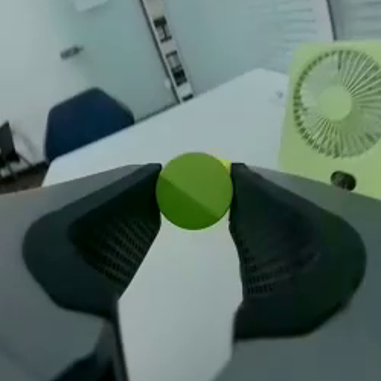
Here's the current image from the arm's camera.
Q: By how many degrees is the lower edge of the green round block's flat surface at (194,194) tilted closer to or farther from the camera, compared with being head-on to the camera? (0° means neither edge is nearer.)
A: 21° farther
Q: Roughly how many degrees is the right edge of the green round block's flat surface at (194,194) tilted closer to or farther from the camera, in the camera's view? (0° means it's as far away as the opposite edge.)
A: 6° closer
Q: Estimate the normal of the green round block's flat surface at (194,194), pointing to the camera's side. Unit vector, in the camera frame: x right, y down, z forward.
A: (-0.12, 0.34, -0.93)
